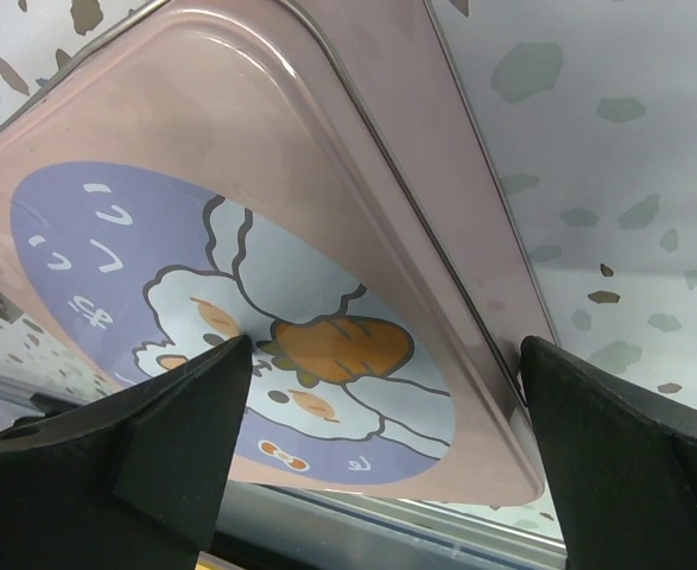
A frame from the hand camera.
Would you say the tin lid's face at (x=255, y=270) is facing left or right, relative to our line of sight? left
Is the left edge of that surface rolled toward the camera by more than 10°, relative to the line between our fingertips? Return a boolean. false
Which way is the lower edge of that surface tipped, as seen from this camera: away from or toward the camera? away
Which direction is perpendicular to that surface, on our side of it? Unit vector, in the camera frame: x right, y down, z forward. (-0.40, 0.65, -0.65)
